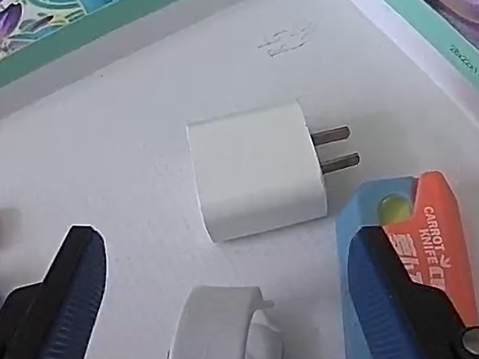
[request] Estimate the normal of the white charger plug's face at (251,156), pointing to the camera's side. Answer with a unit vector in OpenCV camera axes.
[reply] [-0.13, -0.46, -0.88]
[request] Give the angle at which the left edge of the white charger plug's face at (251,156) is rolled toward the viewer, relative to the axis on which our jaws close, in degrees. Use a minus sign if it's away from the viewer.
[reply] -9
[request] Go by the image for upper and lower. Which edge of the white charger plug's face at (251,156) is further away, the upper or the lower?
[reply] upper
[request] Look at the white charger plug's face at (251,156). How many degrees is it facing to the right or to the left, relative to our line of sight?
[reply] left by 7 deg
